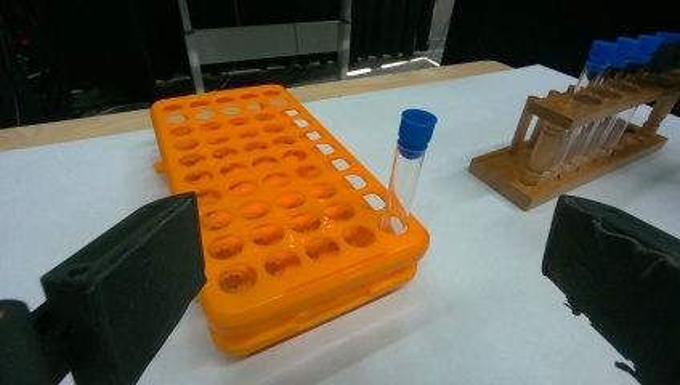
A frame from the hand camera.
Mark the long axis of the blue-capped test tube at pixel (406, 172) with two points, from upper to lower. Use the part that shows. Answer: (421, 110) and (390, 233)
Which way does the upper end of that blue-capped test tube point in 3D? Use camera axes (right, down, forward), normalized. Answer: [0.07, -0.74, -0.67]
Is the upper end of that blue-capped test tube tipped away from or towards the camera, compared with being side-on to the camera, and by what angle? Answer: 39 degrees towards
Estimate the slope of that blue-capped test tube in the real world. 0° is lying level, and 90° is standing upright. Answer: 86 degrees
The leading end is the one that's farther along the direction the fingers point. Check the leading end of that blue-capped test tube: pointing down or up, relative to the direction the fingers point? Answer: down
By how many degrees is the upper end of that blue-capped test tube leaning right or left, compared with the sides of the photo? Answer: 14 degrees right
